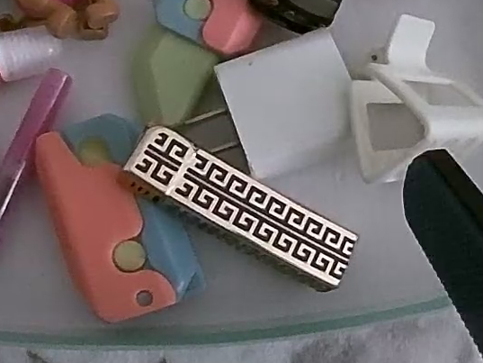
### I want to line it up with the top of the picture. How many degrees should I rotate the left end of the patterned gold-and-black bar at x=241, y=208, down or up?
Turn it 29° down.

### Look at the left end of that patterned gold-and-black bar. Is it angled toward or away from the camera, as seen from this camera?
Toward the camera.

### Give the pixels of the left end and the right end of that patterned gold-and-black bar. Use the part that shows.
x=135, y=145 and x=350, y=266

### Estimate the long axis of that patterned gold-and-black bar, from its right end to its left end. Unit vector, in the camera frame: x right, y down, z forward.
(-0.85, -0.50, -0.18)

